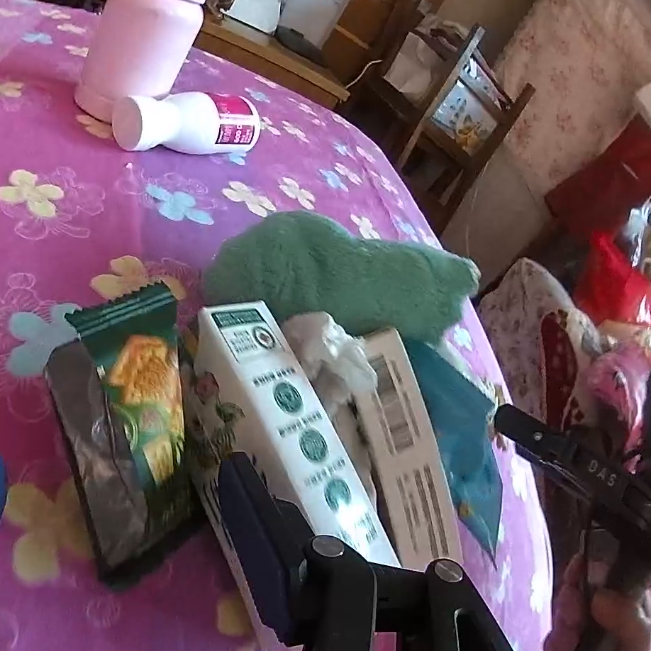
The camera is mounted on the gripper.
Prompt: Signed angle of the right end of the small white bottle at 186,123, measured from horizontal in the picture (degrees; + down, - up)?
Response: 0

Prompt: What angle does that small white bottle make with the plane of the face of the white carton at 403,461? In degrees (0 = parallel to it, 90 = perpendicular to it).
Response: 32 degrees

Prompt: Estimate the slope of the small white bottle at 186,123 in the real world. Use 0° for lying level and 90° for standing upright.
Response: 9 degrees

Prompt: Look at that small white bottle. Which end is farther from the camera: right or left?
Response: right

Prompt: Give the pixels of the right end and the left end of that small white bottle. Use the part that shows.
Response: 261,126 and 111,125

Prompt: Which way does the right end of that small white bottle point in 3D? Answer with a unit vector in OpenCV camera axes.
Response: (0.67, -0.20, 0.72)

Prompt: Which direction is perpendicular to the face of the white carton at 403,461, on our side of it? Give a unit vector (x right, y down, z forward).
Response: (0.14, -0.30, -0.94)

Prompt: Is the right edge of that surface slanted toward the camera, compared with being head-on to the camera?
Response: no

